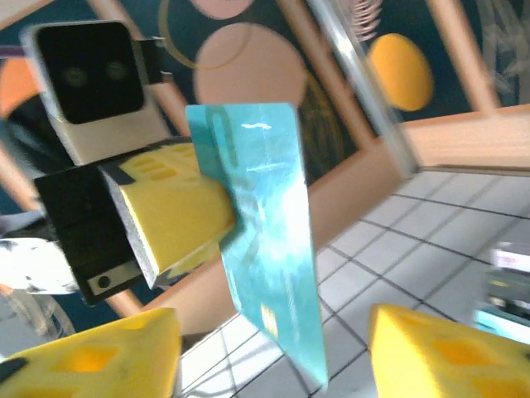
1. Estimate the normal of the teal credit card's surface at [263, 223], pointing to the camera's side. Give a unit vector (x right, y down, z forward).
(-0.80, 0.34, -0.50)
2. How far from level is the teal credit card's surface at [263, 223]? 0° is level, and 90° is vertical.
74 degrees
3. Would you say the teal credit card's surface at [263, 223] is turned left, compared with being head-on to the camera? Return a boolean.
true
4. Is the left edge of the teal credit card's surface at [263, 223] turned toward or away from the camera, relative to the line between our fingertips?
away from the camera
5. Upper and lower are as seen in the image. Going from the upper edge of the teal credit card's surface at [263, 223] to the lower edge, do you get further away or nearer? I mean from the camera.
further away
